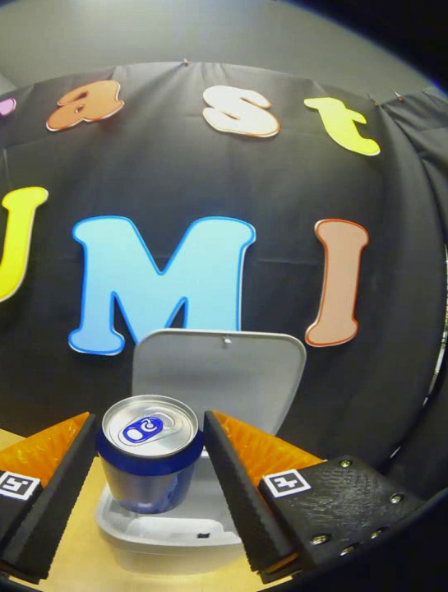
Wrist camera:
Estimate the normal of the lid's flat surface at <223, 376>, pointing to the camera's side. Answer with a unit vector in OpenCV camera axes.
[0.11, 0.18, -0.98]

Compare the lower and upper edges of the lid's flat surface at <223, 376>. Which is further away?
lower

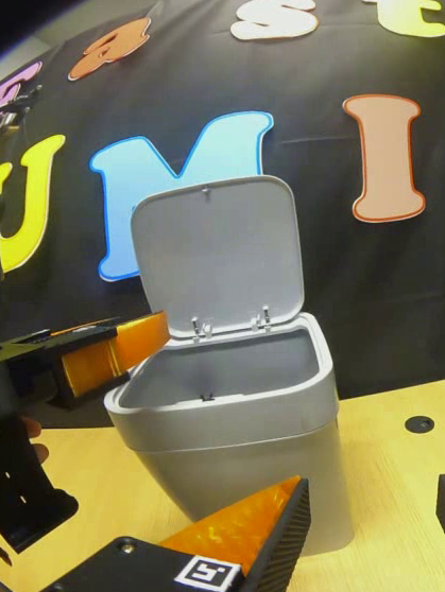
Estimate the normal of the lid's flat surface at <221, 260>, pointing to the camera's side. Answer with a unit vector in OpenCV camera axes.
[-0.12, 0.33, -0.94]

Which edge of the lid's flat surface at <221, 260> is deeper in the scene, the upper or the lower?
lower

